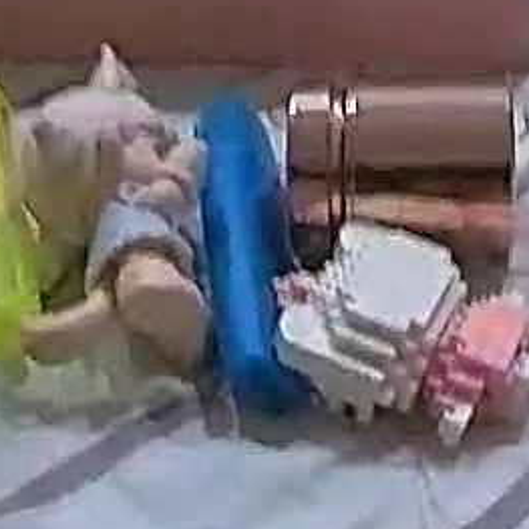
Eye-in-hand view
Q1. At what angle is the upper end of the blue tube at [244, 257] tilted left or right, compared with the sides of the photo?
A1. left by 3°

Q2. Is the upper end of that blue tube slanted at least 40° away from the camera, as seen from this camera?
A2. yes

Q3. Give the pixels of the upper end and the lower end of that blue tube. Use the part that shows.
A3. [235, 95] and [255, 417]

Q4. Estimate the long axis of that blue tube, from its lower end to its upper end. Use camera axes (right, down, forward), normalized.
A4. x=-0.05, y=-0.67, z=0.74

